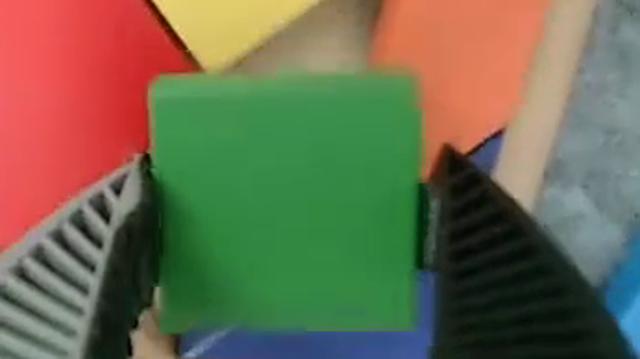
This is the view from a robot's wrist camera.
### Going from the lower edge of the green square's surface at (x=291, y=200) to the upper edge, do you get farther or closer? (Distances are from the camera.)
Closer

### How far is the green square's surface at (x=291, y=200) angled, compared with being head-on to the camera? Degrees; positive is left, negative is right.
-2

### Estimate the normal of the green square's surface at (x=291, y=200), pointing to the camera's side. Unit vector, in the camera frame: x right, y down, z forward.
x=0.06, y=0.38, z=-0.92

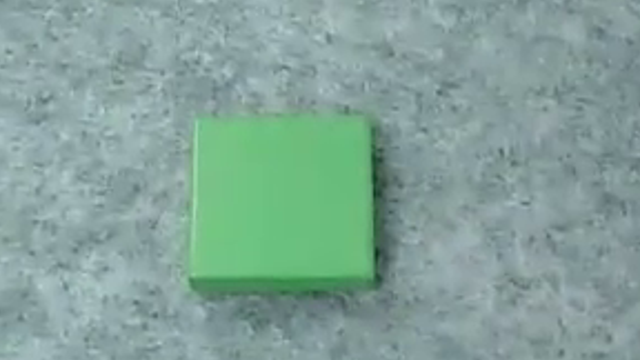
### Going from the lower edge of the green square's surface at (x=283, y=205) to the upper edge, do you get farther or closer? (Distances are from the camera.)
Farther

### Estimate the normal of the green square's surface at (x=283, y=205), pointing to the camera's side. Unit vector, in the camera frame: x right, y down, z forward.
x=-0.02, y=-0.43, z=-0.90

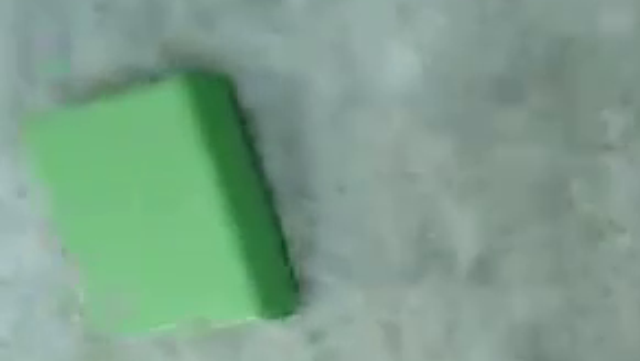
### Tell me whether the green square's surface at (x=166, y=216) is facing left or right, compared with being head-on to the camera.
Left

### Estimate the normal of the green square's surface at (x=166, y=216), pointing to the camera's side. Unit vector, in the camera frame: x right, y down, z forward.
x=-0.63, y=0.14, z=-0.77

